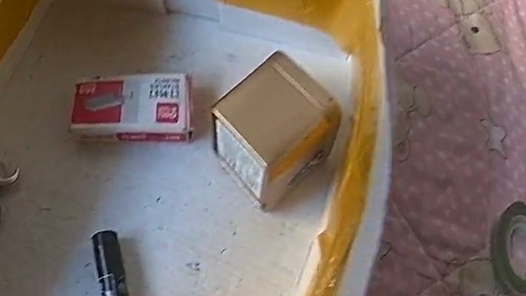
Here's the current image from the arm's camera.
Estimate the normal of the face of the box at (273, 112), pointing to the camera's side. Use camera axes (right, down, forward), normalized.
x=0.08, y=-0.44, z=-0.90

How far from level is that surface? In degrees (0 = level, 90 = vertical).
2°.

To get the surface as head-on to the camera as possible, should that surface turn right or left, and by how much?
Turn it 6° left.

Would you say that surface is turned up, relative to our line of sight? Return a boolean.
True

